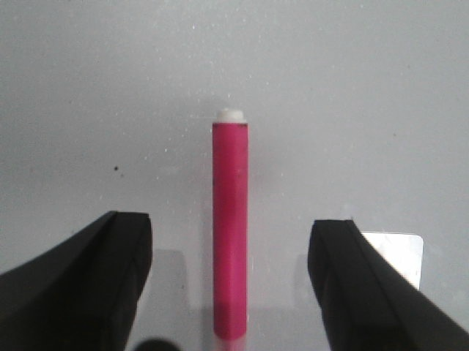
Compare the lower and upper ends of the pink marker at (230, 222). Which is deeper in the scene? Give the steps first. Ends: lower (230, 350); upper (230, 109)
Axis, upper to lower (right, down, forward): x=0.00, y=0.99, z=0.14
Result: the lower end
